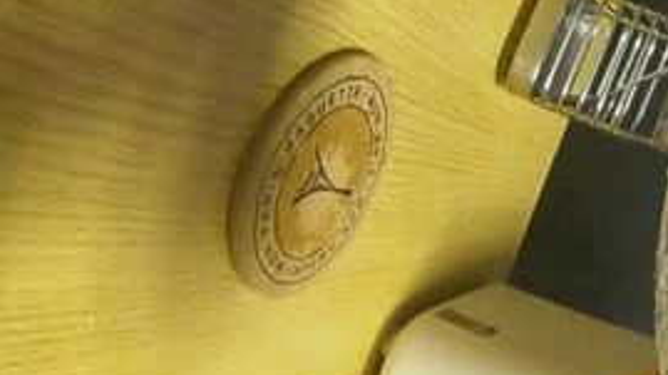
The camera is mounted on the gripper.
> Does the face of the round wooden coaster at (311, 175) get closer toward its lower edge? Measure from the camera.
no
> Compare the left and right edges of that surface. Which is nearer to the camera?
left
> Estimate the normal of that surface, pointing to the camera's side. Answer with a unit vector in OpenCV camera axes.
(0.85, 0.29, -0.45)
